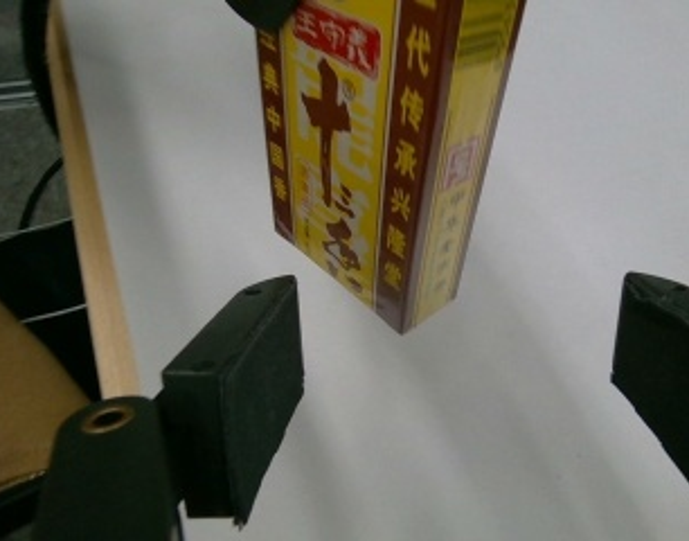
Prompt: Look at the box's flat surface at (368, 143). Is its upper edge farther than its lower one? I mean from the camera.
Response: No

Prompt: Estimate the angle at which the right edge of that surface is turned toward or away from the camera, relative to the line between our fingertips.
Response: 38° toward the camera

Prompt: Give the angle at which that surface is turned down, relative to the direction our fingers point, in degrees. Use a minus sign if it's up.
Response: 14

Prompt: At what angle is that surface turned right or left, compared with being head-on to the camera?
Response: 45° left

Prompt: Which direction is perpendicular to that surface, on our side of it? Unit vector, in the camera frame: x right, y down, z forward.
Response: x=-0.71, y=0.41, z=-0.58

